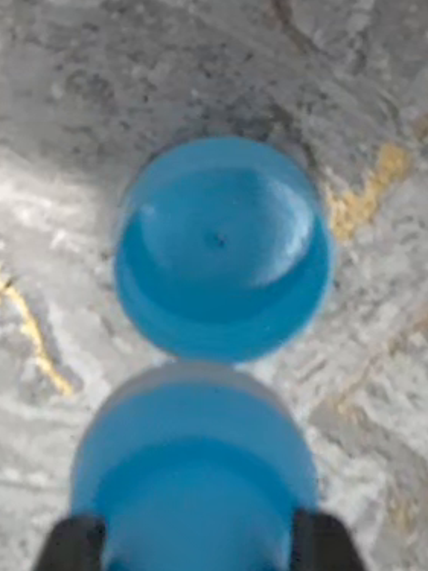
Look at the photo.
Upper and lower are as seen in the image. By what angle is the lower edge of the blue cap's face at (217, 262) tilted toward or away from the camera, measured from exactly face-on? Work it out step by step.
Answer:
Normal (right, down, forward): (0.01, 0.39, -0.92)
Result: 22 degrees away from the camera
